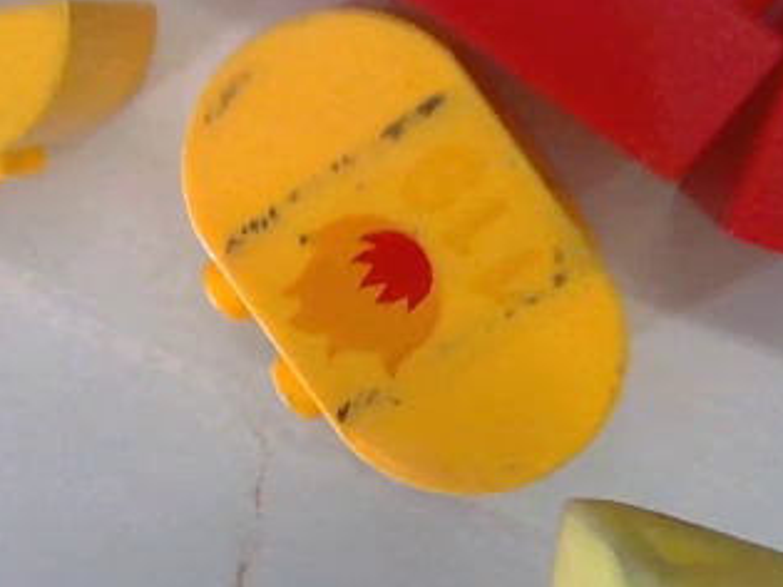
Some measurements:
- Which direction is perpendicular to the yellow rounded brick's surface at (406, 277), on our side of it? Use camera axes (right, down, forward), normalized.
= x=-0.11, y=0.25, z=-0.96
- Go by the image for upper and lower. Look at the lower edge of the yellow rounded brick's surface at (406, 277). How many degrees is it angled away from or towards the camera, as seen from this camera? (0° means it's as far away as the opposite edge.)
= away by 14 degrees
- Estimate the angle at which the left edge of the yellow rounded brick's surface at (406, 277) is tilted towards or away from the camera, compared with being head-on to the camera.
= away by 5 degrees
